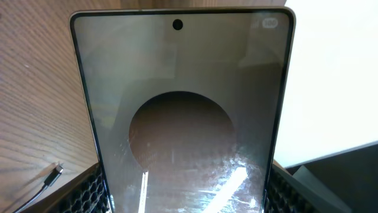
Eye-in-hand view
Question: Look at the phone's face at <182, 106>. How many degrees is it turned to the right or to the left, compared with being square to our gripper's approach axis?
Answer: Left by 3 degrees

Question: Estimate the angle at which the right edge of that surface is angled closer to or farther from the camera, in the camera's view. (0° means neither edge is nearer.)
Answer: Closer by 6 degrees

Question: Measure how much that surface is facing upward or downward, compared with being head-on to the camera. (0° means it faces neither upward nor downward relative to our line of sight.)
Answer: Down by 21 degrees

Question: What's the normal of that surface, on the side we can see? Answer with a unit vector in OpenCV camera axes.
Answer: x=-0.06, y=0.36, z=-0.93

